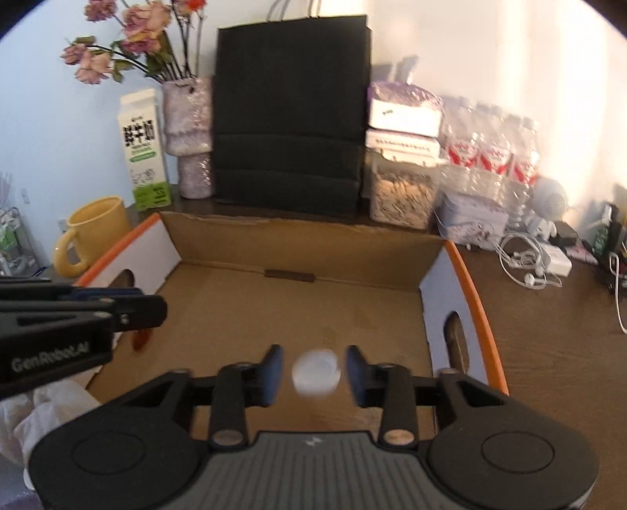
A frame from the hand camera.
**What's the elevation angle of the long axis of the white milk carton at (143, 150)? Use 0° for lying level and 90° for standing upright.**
87 degrees.

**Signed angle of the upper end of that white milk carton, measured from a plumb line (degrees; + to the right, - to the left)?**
-1

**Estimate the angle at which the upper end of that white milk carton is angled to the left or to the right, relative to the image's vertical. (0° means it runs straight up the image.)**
To the left by 9 degrees.

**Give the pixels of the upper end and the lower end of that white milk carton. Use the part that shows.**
(136, 91) and (155, 209)

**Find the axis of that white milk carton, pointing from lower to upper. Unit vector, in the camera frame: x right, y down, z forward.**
x=-0.01, y=-0.86, z=-0.51

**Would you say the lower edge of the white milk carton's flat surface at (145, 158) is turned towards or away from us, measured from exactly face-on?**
Away from us.

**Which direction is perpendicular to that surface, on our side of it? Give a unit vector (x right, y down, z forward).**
x=0.39, y=0.48, z=-0.78

